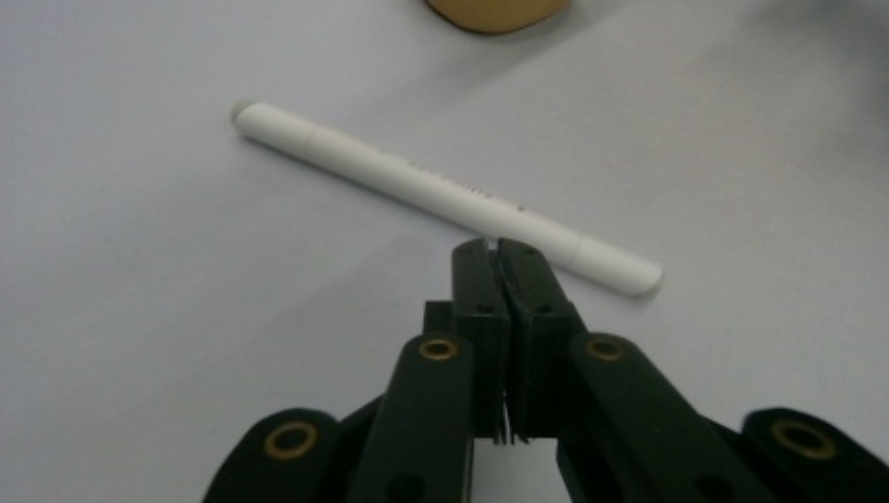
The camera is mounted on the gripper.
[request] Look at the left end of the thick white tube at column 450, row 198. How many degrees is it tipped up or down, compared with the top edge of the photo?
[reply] Up by 22°
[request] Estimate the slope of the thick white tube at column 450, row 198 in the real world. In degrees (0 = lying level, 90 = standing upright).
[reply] 0°
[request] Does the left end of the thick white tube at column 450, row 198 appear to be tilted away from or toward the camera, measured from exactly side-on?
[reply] Away
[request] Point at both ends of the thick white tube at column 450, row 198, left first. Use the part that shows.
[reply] column 233, row 109 and column 659, row 284
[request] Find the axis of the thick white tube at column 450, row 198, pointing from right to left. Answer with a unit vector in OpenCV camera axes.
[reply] x=-0.92, y=-0.39, z=0.08
